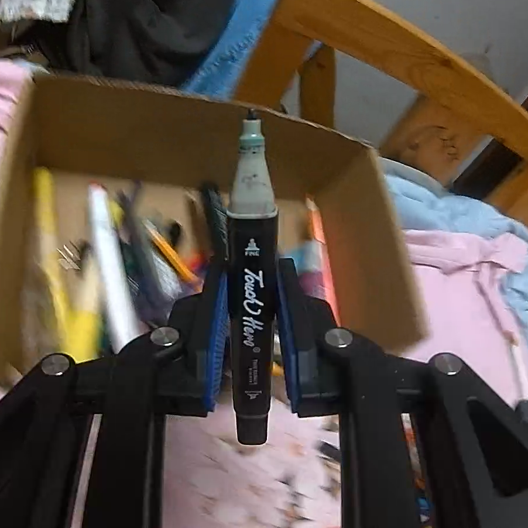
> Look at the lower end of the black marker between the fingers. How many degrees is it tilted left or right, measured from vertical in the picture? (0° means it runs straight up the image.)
0°
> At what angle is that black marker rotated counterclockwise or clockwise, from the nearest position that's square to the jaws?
0°
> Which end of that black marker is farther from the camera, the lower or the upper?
Lower
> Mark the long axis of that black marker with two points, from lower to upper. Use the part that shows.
(251, 444) and (253, 110)
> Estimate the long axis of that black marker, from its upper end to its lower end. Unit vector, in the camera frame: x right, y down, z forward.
(-0.01, 0.92, 0.39)
